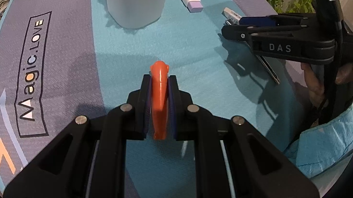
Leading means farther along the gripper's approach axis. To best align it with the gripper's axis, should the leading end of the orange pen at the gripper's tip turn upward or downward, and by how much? Turn it down by 43 degrees.
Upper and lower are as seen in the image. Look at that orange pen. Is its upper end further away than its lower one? Yes.
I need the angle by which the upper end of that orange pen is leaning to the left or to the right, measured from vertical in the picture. Left by 2 degrees.
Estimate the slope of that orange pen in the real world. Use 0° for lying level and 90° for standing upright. 5 degrees.
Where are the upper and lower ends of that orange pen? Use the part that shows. x=158, y=60 and x=161, y=139
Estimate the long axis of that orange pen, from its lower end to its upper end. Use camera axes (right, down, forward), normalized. x=-0.07, y=-0.98, z=0.16
